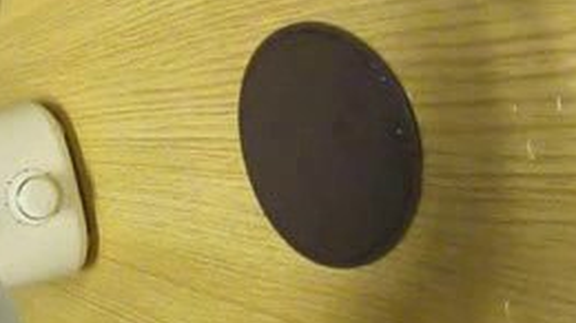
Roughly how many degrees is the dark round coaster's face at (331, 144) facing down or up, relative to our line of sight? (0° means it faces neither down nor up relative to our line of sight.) Down by 11 degrees.
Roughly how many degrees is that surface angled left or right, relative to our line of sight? Left by 40 degrees.
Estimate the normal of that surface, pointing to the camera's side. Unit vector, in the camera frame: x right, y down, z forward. (-0.68, 0.16, -0.71)
